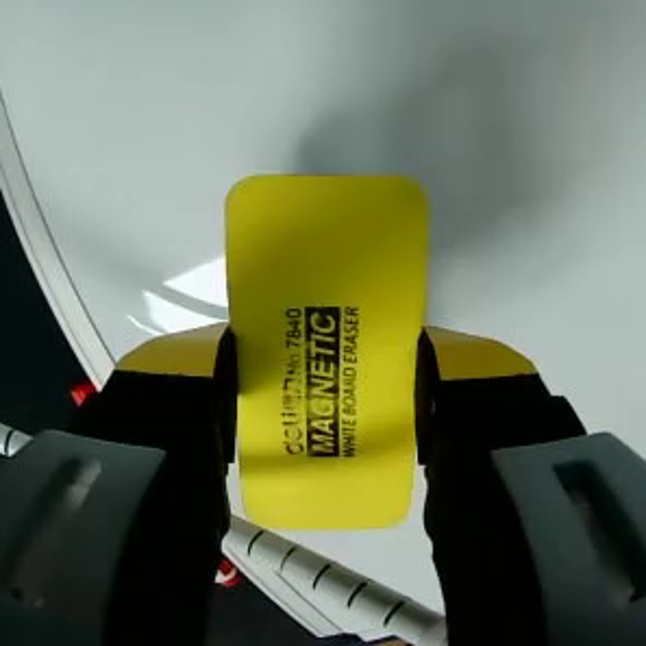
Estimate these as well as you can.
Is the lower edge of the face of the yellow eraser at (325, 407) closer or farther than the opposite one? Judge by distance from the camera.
Farther.
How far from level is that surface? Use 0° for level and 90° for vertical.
3 degrees.
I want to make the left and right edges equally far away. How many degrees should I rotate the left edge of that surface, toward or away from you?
Turn it away from me by 3 degrees.
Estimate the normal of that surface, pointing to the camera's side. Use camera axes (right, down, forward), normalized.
x=0.04, y=0.34, z=-0.94
